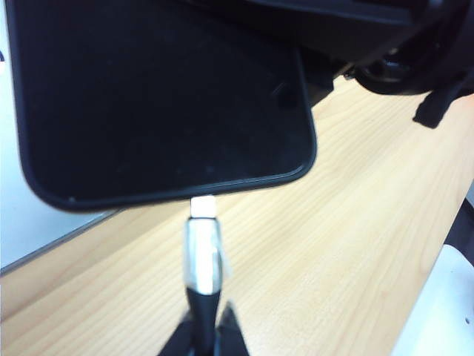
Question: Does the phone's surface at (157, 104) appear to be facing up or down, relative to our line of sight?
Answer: up

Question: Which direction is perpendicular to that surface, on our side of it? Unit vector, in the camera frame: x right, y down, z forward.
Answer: [0.32, -0.20, -0.93]

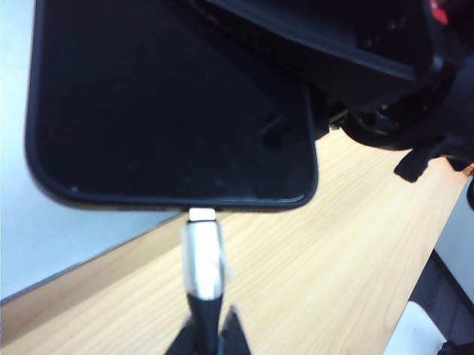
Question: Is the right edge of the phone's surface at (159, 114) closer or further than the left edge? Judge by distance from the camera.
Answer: further

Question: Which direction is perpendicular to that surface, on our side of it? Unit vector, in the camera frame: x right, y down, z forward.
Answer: [0.46, -0.28, -0.84]

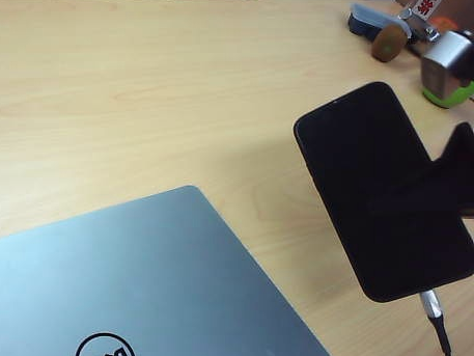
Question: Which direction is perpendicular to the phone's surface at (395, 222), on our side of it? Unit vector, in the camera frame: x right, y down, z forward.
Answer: [-0.36, -0.20, -0.91]

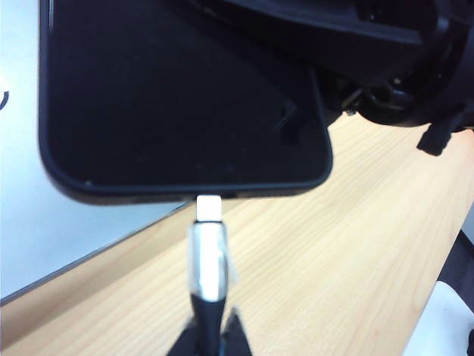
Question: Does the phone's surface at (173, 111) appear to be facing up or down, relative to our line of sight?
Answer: up

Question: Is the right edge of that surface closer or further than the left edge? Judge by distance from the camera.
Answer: further

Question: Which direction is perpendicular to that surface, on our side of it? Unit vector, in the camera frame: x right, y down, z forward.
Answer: [0.37, -0.35, -0.86]

